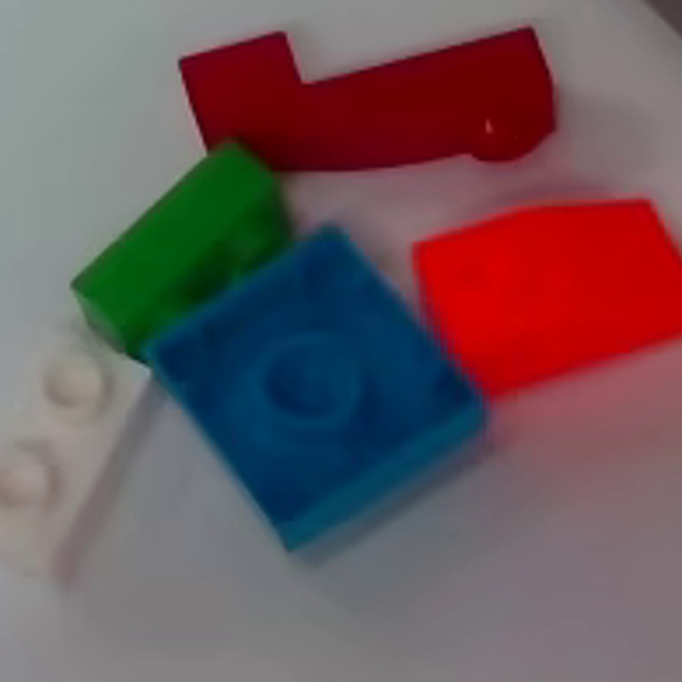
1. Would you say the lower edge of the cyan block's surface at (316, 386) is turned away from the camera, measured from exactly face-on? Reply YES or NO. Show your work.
Normal (right, down, forward): [-0.11, -0.39, -0.92]
Result: NO
